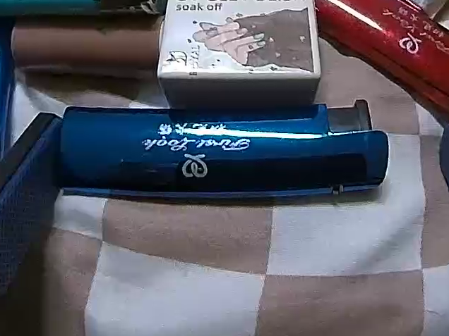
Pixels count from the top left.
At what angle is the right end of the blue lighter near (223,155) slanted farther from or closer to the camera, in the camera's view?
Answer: Closer to the camera by 6 deg
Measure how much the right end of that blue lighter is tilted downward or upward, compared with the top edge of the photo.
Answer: Upward by 2 deg
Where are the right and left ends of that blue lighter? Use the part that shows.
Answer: (387,143) and (58,152)
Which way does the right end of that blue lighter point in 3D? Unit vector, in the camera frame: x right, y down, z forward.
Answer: [1.00, -0.03, -0.08]
